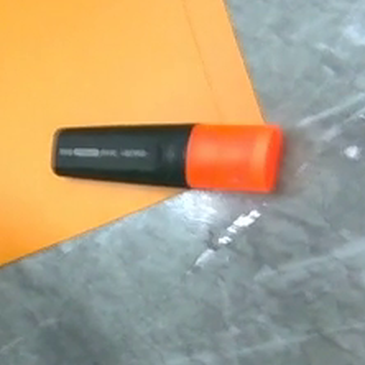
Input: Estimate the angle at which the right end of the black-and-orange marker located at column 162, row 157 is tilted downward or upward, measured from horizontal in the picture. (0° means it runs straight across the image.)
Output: Downward by 1°
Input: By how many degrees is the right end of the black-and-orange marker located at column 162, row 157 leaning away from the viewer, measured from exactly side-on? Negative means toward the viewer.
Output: -29
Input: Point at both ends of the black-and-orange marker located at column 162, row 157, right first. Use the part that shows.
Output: column 280, row 159 and column 54, row 155
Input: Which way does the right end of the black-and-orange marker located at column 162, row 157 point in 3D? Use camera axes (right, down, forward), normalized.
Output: x=0.89, y=0.07, z=-0.45
